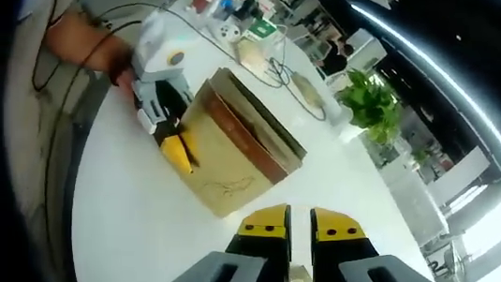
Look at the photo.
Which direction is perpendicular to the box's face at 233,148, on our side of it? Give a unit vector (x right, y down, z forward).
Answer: (-0.46, 0.39, -0.80)
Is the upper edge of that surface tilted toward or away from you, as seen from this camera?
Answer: Toward
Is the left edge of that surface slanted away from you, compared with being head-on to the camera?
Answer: Yes
